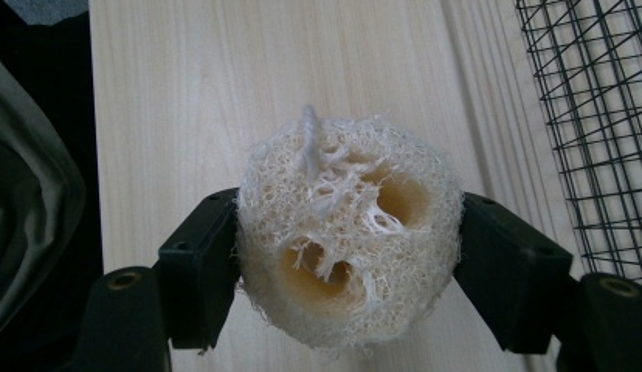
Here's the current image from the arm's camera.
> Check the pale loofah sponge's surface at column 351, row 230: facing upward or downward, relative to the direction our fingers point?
Upward.
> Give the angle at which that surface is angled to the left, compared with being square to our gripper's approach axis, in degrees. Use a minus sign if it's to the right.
1
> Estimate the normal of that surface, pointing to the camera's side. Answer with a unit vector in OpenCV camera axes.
[0.01, 0.07, -1.00]
